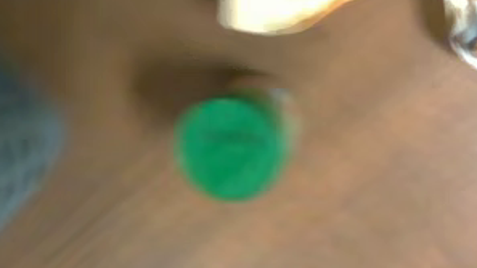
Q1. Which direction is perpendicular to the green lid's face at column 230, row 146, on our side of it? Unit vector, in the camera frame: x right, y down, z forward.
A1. (-0.24, 0.29, -0.93)

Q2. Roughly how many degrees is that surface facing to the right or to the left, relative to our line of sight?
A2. 16 degrees to the left

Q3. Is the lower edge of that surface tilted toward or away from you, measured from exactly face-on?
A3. Away from me

